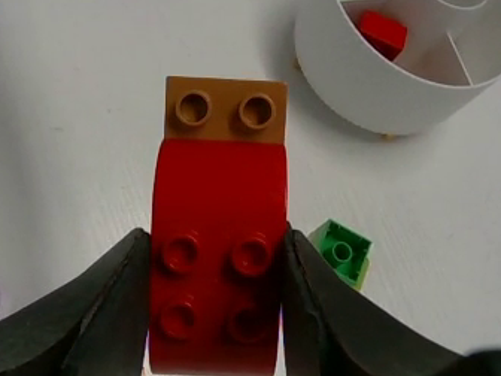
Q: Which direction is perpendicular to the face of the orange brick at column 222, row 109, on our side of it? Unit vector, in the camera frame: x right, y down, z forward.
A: [0.05, 0.10, -0.99]
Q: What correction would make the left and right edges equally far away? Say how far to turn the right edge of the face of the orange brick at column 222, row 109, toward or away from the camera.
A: 0°
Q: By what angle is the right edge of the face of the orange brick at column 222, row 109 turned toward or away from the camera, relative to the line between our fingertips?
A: away from the camera by 2°
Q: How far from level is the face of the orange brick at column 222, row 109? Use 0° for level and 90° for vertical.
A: 30°
